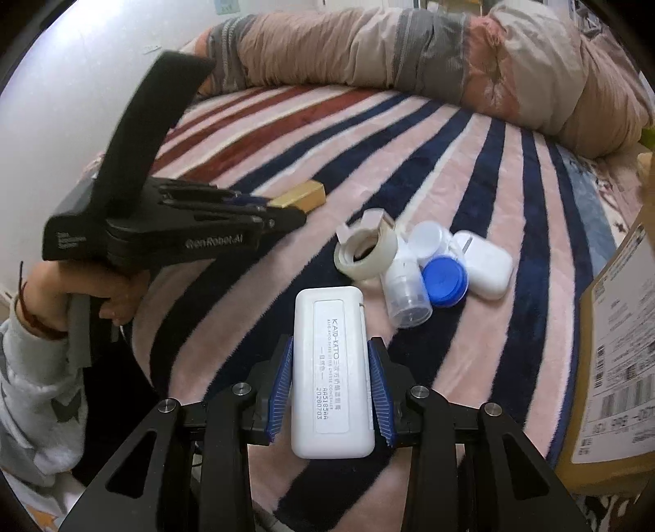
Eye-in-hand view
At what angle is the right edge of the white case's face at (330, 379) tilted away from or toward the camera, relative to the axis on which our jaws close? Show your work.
Normal (right, down, forward): x=-0.12, y=-0.61, z=-0.79
Line between the fingertips: x=1.00, y=0.00, z=0.00
Result: 7° toward
